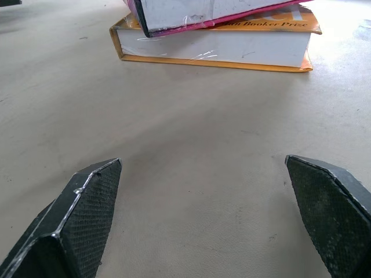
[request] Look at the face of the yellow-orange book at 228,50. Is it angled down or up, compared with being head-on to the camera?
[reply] down
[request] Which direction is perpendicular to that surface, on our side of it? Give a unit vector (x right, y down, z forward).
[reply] (-0.23, 0.67, -0.70)
